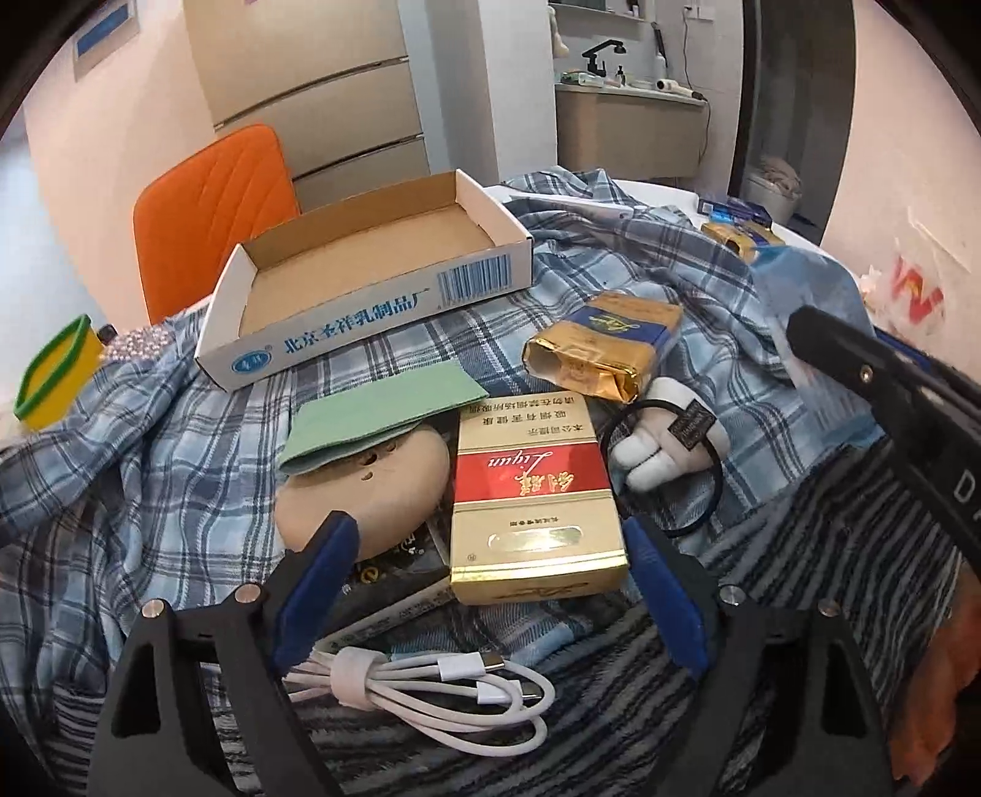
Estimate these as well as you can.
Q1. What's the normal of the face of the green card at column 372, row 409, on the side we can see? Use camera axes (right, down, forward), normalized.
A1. [-0.16, -0.88, -0.44]

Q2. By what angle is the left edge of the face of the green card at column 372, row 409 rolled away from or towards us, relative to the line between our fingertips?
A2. 10 degrees away

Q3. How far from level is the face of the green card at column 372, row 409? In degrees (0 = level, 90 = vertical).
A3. 25 degrees

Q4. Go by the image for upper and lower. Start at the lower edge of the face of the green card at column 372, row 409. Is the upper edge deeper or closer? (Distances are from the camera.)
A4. deeper

